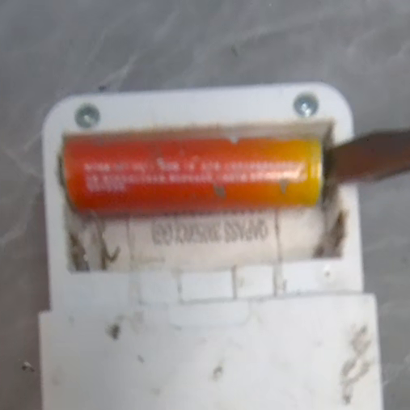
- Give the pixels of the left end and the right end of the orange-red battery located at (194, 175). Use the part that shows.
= (62, 174) and (323, 177)
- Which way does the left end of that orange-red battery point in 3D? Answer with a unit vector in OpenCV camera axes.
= [-1.00, 0.01, 0.04]
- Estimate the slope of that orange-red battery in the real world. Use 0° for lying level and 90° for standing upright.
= 18°
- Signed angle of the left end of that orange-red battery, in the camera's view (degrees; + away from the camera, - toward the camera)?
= 3
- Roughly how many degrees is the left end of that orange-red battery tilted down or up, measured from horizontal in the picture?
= 1° up
